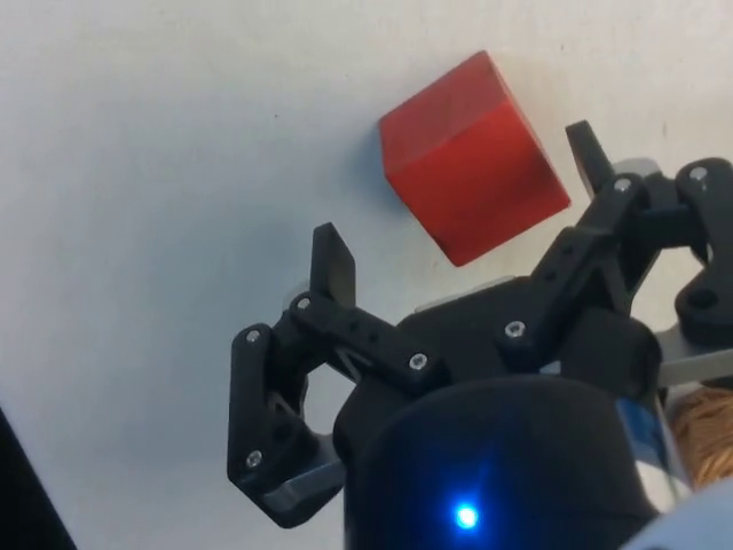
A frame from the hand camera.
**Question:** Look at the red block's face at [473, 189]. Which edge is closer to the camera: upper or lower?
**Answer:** Upper

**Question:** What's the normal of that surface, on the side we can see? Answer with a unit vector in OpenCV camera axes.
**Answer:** x=0.00, y=0.62, z=-0.79

